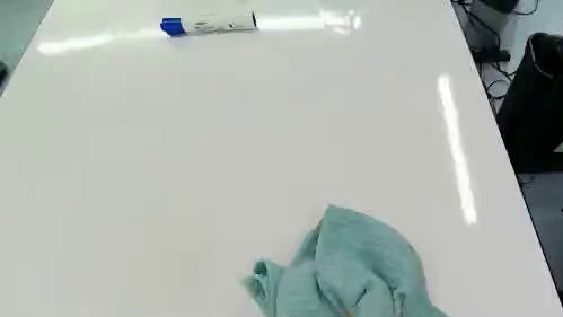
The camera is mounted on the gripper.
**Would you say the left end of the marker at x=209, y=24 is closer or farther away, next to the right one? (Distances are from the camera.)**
farther away

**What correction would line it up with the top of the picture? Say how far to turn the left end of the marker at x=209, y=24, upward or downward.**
turn it upward by 4 deg

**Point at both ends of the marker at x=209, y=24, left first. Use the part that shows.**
x=161, y=28 and x=255, y=21

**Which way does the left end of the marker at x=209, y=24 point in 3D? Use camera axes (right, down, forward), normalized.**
[-0.98, 0.13, 0.14]

